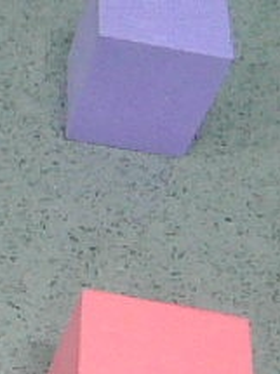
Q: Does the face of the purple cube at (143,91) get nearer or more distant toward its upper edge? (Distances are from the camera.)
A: nearer
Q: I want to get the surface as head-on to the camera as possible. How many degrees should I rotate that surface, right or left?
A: turn it 1 degree left
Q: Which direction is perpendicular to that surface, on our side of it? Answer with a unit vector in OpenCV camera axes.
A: [0.01, 0.73, -0.69]
